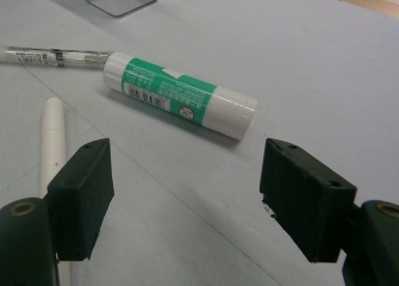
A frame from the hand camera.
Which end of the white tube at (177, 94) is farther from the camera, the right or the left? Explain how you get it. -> Ends: right (249, 122); left (105, 66)
Axis, left to right (right, down, forward): (0.91, 0.39, -0.10)
Result: Left.
